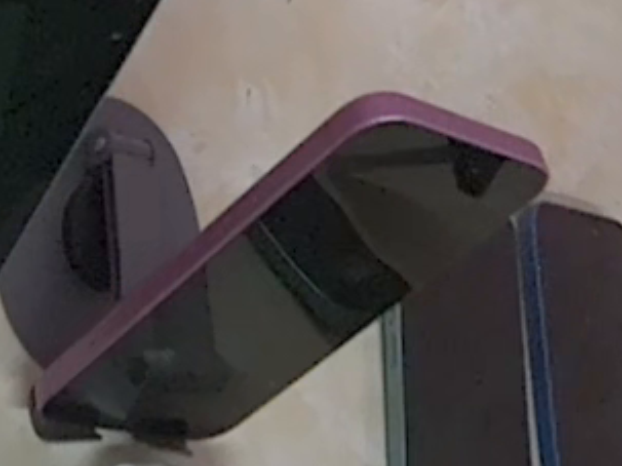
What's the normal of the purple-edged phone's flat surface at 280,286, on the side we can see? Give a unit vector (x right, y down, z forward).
x=0.25, y=0.85, z=-0.47
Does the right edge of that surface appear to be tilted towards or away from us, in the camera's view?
away
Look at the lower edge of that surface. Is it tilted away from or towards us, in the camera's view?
away
